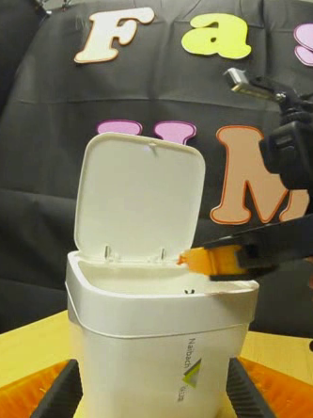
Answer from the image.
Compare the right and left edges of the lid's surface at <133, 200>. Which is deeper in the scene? right
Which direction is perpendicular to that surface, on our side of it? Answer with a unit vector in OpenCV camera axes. x=0.42, y=0.16, z=-0.89
